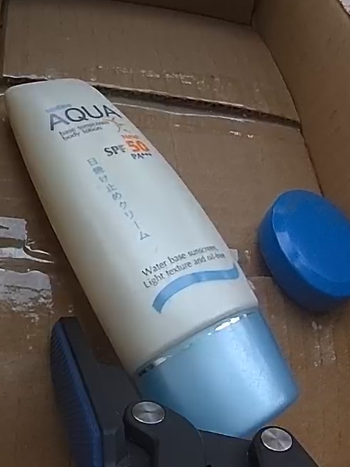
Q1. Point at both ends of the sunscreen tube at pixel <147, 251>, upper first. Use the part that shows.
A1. <27, 75> and <249, 436>

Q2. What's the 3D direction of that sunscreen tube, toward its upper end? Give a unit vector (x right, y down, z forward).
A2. [-0.54, -0.77, 0.34]

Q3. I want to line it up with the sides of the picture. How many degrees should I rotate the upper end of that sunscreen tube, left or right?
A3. Turn it right by 32 degrees

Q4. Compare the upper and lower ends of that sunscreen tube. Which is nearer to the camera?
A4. Lower

